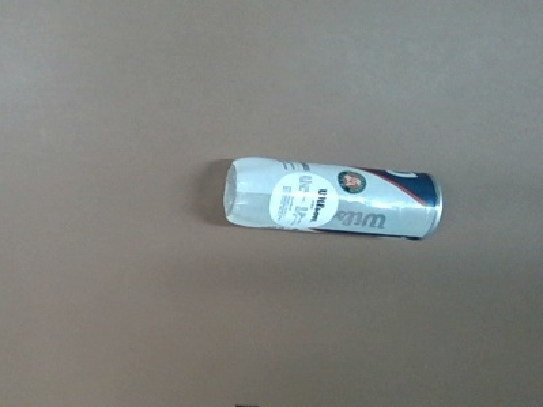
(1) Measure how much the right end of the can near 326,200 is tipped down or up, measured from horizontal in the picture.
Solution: down by 6°
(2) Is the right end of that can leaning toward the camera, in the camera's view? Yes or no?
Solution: no
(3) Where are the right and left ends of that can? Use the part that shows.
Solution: 441,211 and 224,190
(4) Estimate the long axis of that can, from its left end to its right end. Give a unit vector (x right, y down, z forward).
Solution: x=0.96, y=0.11, z=0.27
